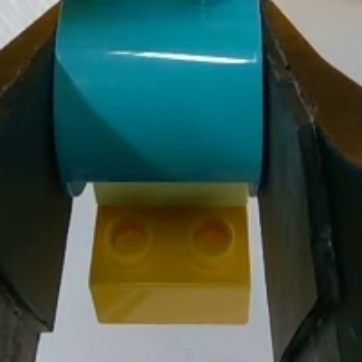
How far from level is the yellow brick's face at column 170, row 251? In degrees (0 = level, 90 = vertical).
17 degrees
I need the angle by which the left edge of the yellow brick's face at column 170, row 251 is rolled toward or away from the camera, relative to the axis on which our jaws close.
2 degrees away
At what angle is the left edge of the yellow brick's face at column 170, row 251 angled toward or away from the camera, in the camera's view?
5 degrees away
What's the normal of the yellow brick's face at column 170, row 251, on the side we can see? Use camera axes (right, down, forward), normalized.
x=-0.07, y=-0.22, z=-0.97
